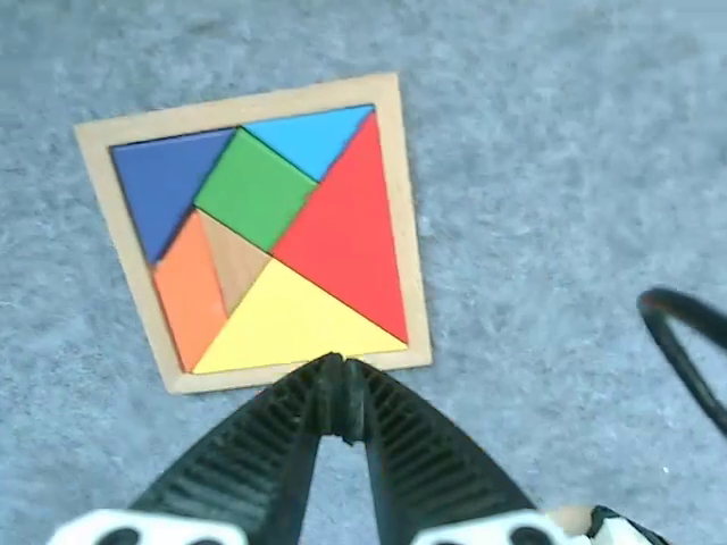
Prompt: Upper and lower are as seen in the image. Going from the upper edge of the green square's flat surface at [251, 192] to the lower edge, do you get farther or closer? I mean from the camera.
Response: Farther

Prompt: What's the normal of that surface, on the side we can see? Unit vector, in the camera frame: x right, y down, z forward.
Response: (-0.06, 0.35, -0.93)

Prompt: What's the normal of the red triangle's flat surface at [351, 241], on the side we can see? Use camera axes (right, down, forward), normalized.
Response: (-0.03, 0.36, -0.93)

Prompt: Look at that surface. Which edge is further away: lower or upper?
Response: Lower

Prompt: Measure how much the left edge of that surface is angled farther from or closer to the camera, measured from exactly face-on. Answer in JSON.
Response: {"direction": "farther", "degrees": 3}

